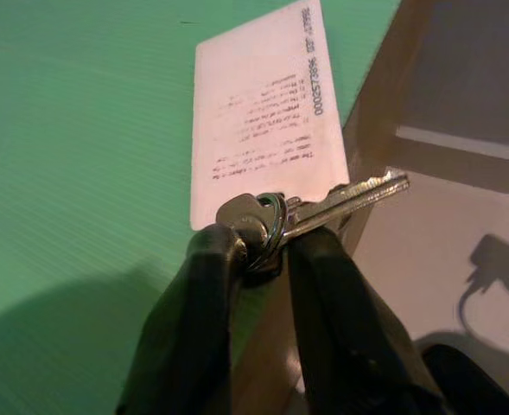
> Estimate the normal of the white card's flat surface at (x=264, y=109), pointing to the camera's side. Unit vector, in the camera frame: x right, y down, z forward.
(-0.40, -0.37, -0.84)
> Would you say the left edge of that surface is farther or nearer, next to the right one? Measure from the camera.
Farther
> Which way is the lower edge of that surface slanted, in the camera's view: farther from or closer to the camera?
Closer to the camera
